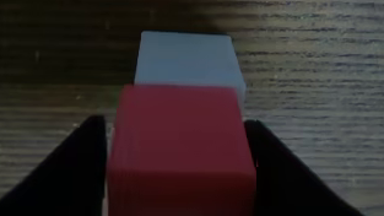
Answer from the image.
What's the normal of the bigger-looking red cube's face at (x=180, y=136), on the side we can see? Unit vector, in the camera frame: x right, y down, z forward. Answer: x=0.09, y=-0.75, z=-0.66
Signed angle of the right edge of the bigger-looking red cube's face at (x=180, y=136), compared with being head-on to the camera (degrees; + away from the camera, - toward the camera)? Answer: 6
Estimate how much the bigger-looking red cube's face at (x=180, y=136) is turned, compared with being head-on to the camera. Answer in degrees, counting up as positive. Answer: 45
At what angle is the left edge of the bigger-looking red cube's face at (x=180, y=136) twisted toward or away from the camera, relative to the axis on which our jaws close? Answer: toward the camera by 4 deg
